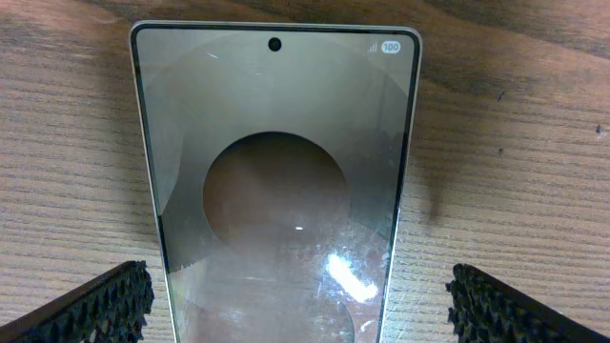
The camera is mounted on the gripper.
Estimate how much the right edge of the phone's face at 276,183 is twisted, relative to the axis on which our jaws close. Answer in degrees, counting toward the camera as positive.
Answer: -2
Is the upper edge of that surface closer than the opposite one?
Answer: yes
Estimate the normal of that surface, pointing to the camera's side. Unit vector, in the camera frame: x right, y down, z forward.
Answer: [0.02, 0.34, -0.94]
